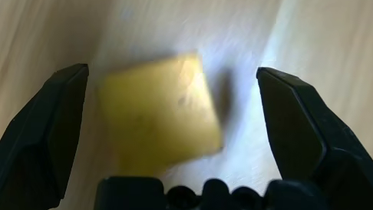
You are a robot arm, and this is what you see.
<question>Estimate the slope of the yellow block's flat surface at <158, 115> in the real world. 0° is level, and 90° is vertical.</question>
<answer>2 degrees</answer>
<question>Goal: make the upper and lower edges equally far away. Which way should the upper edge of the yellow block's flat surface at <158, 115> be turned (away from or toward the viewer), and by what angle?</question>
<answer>turn it 7 degrees away from the viewer</answer>
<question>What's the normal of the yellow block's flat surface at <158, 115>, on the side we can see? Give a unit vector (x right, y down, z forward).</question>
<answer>[0.11, 0.09, -0.99]</answer>
